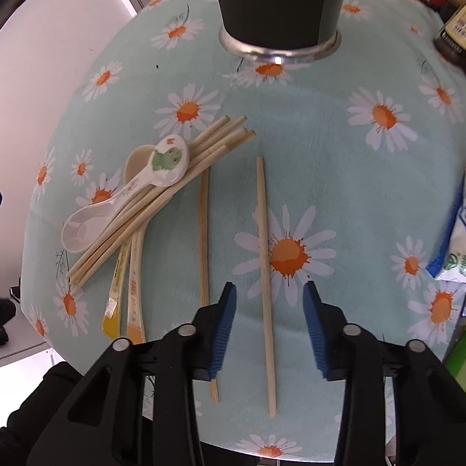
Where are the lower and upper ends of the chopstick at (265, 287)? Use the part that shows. (273, 417) and (259, 155)
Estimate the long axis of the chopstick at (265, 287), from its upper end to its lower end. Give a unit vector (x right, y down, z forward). x=0.04, y=1.00, z=-0.06
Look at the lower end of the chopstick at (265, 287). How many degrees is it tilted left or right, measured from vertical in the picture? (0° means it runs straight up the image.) 3° right
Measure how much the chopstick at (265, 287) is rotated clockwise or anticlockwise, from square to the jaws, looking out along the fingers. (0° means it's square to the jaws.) 3° anticlockwise
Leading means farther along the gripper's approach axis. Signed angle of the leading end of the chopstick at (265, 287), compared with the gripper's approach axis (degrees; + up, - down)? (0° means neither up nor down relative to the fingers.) 72
